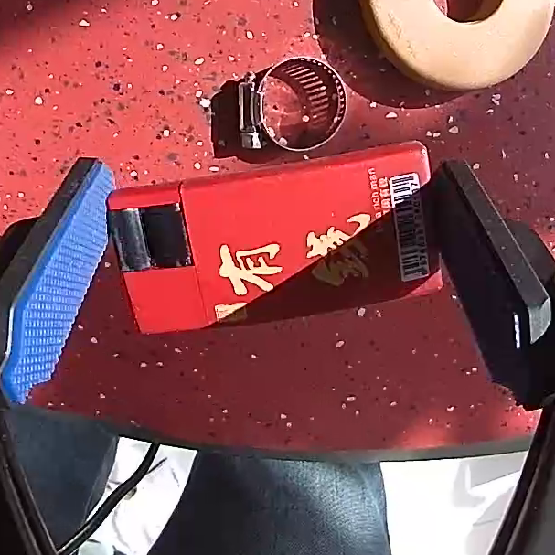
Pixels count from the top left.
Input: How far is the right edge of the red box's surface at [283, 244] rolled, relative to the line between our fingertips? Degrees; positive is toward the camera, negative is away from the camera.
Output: -1
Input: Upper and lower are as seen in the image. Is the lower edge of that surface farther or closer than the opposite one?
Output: Farther
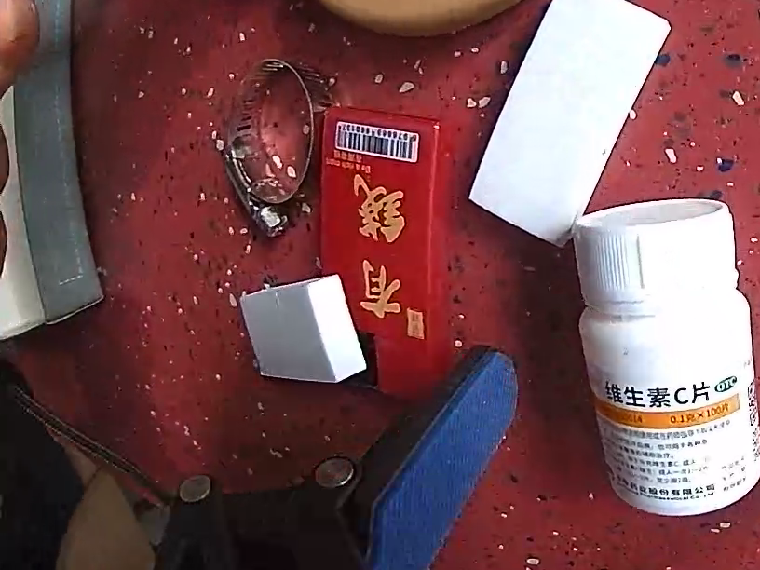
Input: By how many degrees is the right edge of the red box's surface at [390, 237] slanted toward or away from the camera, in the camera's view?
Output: 33 degrees toward
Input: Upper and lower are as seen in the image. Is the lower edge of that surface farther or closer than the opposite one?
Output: Farther
